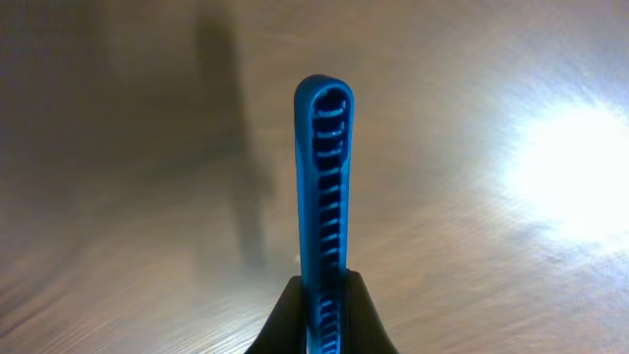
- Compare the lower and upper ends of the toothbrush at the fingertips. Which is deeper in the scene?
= lower
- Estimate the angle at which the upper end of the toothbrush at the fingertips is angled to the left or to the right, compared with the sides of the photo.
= 1 degree left
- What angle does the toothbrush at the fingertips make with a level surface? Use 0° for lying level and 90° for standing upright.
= 0 degrees
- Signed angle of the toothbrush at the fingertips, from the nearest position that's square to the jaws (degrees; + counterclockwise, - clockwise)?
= 2
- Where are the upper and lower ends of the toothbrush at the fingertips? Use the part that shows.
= (320,75) and (327,353)
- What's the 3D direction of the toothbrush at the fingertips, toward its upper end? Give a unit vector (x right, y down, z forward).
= x=-0.03, y=-0.92, z=-0.38
